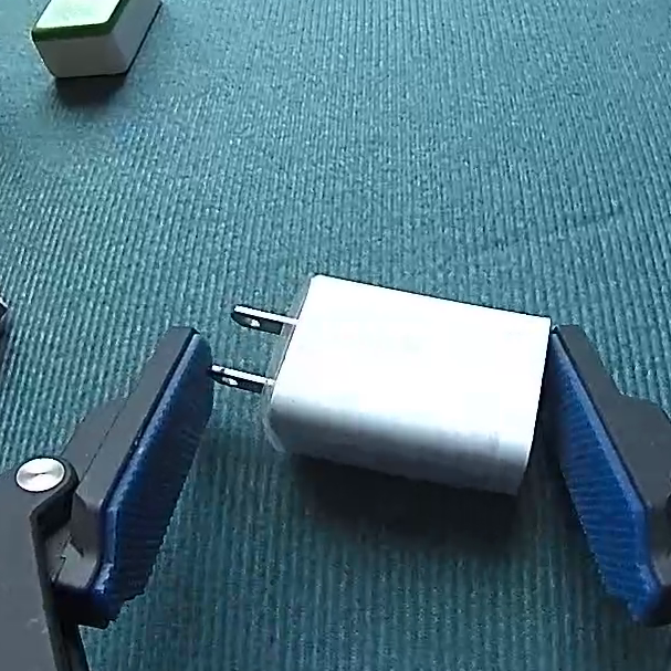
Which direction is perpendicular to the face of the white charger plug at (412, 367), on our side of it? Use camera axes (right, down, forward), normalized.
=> (-0.14, -0.41, -0.90)
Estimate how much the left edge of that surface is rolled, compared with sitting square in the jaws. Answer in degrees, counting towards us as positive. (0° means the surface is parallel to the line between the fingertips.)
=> -5
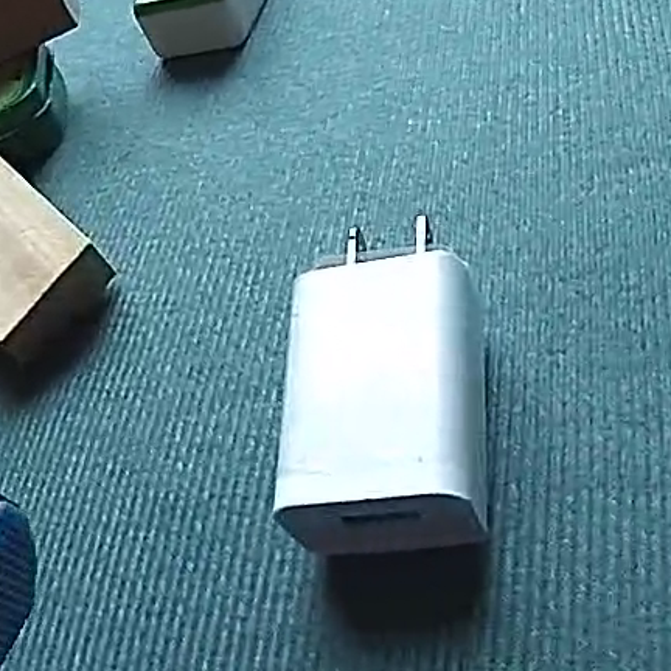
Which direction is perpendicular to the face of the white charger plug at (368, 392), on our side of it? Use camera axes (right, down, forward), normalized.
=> (-0.29, -0.55, -0.78)
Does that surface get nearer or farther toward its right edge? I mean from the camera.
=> Nearer.
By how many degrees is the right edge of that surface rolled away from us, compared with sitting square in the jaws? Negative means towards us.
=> -14
